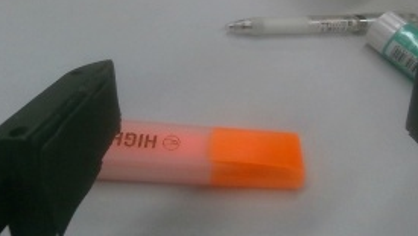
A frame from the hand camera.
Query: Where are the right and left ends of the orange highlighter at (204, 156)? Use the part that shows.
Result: (303, 162) and (103, 150)
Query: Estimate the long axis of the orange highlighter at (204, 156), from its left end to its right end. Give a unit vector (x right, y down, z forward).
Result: (1.00, 0.08, 0.02)
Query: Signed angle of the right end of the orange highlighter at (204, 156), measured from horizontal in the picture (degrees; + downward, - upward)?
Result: 4
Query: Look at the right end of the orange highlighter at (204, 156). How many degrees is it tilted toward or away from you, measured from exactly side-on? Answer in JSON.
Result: {"direction": "away", "degrees": 1}
